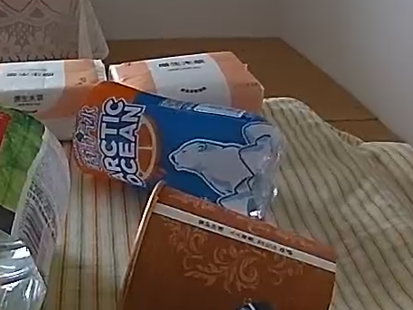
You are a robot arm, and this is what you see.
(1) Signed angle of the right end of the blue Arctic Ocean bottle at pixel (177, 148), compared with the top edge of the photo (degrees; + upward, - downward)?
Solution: -11
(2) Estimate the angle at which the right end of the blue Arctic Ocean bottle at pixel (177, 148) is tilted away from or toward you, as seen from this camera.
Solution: 26° toward me
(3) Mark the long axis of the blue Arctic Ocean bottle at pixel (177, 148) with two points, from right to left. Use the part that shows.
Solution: (281, 169) and (73, 128)
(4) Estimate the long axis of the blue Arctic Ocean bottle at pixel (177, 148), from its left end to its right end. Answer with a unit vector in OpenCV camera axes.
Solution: [0.91, 0.18, -0.37]
